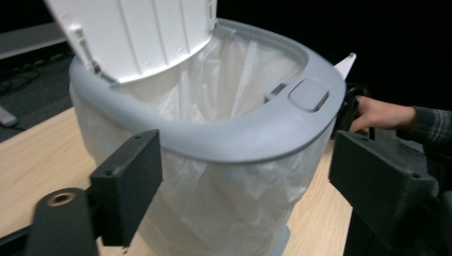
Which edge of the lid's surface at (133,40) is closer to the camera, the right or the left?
left
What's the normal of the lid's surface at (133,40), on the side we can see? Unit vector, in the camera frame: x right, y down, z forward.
x=0.80, y=0.33, z=-0.50
